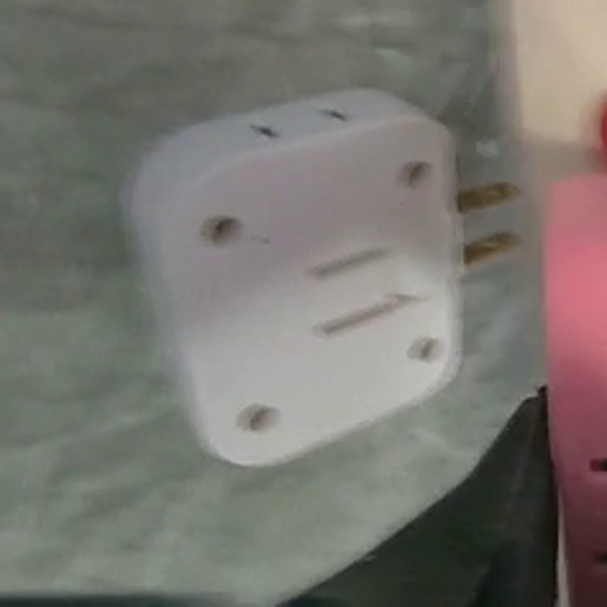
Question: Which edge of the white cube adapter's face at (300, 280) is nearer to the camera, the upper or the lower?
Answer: upper

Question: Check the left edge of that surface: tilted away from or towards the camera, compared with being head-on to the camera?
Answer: towards

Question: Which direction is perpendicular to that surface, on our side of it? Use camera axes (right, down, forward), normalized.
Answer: x=0.44, y=0.43, z=-0.79

